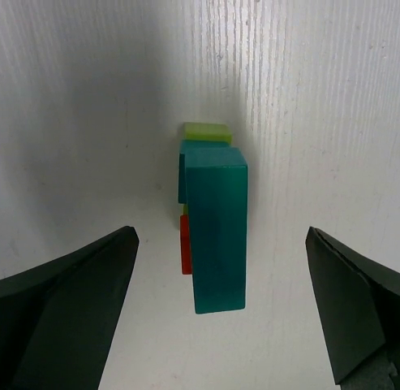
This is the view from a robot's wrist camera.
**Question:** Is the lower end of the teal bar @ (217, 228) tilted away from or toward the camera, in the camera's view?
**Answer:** Away.

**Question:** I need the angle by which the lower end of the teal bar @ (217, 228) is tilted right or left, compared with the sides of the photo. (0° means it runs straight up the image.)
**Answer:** 1° right.

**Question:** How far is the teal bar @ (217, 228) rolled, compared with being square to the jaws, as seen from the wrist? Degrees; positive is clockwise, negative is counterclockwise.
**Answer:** 0

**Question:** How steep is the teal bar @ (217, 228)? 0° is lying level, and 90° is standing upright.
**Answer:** 2°.

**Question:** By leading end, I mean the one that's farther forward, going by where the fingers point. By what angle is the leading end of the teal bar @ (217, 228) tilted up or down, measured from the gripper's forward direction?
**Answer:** 64° up.

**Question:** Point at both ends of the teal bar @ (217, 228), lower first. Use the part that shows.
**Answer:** (219, 312) and (216, 147)

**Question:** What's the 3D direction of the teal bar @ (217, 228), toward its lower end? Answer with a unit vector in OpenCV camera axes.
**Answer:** (0.04, 0.92, 0.40)

